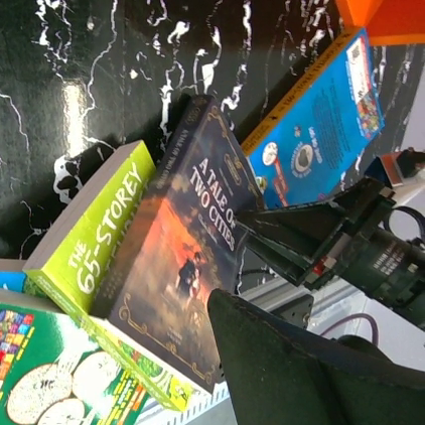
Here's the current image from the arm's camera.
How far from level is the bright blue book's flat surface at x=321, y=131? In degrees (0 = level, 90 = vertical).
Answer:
1 degree
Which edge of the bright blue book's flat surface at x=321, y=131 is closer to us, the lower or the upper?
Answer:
the upper edge
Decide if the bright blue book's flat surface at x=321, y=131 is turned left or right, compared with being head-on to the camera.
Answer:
right
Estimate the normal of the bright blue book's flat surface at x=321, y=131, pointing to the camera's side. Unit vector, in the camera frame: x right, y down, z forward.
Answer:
[0.72, 0.27, -0.64]
